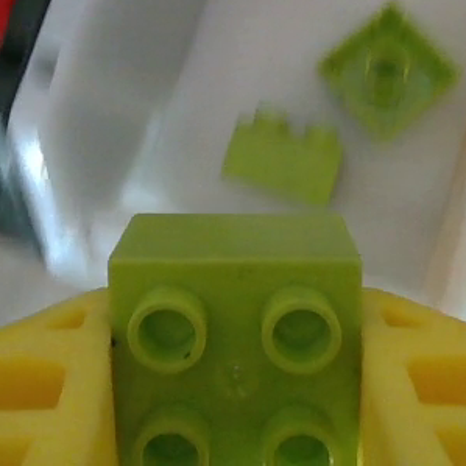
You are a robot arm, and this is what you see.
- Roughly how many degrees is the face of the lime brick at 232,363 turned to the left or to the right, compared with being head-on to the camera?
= to the left by 2 degrees
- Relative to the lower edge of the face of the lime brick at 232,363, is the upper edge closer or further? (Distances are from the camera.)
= closer
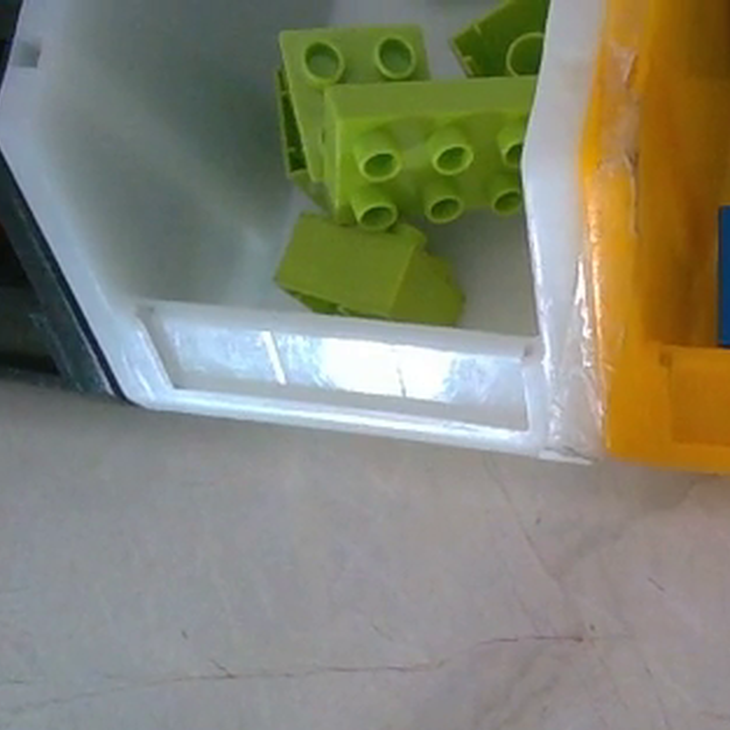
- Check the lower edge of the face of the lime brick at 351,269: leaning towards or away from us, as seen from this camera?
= towards us
